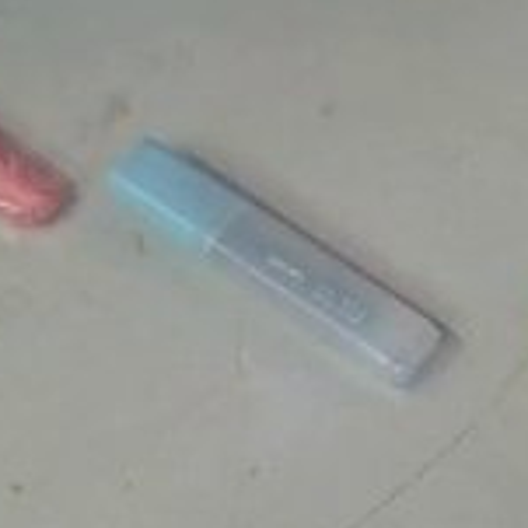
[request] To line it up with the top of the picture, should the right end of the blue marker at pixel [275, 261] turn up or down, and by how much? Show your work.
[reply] Ends: right [428, 363]; left [120, 157]
Result: turn it up by 34°
